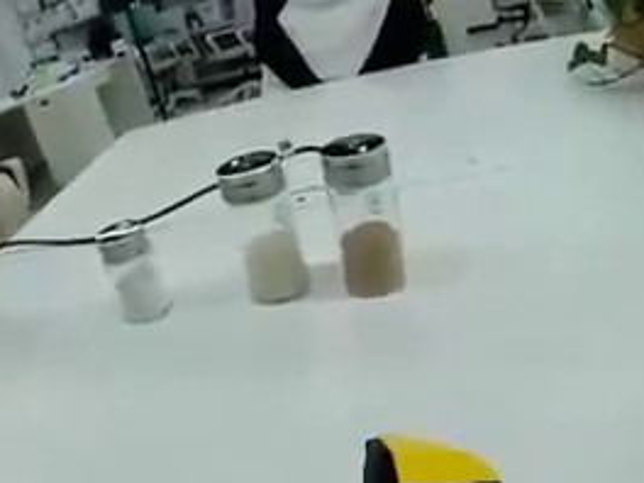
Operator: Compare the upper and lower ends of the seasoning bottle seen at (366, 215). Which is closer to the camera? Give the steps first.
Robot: Ends: upper (349, 135); lower (380, 296)
Axis, lower to upper (right, down, forward): x=-0.20, y=-0.87, z=-0.45
Result: Upper
